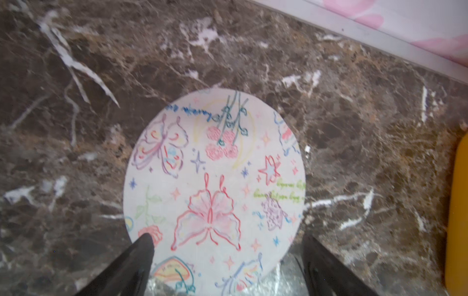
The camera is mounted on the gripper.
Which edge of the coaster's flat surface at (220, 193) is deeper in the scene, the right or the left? the right edge
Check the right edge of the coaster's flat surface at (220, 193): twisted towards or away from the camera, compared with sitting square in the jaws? away
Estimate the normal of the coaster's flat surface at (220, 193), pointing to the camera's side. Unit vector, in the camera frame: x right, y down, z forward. [0.22, 0.04, -0.98]
